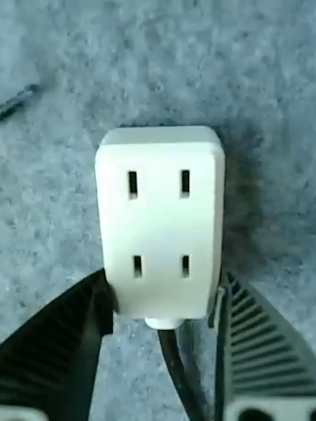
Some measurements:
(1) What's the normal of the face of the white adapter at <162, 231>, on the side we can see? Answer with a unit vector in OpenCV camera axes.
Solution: (-0.07, 0.42, -0.91)
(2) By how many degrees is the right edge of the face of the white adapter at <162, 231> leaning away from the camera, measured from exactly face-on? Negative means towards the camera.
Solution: -4
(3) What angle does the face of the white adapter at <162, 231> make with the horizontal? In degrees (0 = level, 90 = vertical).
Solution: 4°
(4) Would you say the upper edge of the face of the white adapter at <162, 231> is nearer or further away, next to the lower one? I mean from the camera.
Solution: nearer
